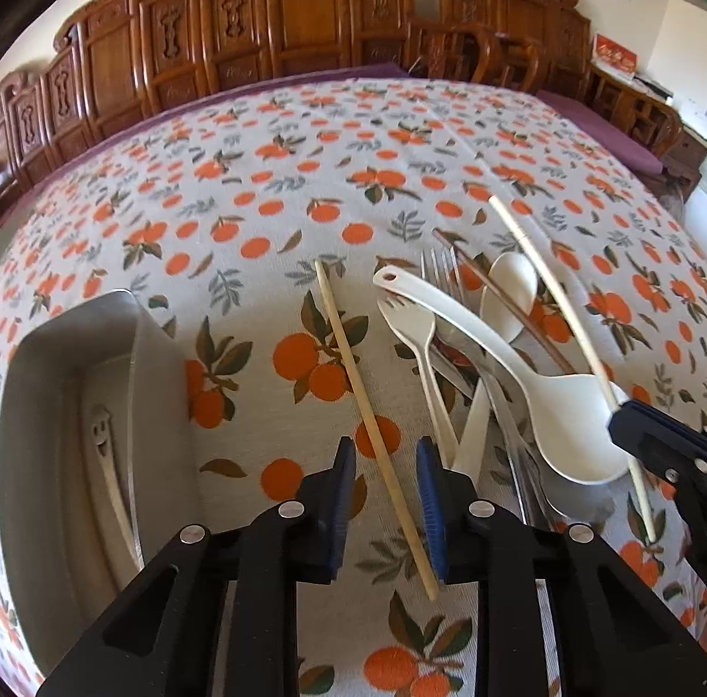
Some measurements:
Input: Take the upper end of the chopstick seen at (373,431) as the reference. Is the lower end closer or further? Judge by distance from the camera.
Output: Closer.
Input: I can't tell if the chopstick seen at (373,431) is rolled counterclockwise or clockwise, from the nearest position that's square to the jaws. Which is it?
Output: Counterclockwise.
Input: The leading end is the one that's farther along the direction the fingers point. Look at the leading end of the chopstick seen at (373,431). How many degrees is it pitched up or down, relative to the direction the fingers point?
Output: 51° up.
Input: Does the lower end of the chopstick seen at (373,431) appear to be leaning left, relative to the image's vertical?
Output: No.
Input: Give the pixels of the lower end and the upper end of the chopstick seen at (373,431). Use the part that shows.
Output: (437,599) and (315,259)
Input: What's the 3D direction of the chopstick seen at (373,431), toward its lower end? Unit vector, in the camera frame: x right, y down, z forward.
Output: (0.30, 0.84, -0.45)
